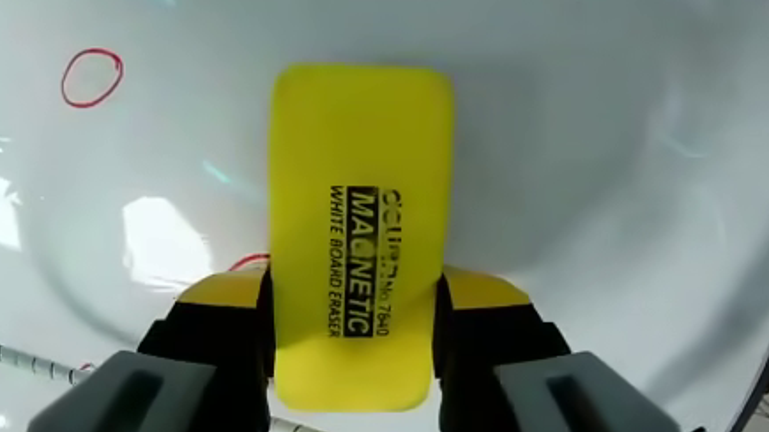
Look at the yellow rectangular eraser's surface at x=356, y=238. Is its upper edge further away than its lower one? no
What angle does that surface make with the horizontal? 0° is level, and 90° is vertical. 4°
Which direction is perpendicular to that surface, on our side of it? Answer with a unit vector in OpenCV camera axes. x=0.13, y=0.17, z=-0.98
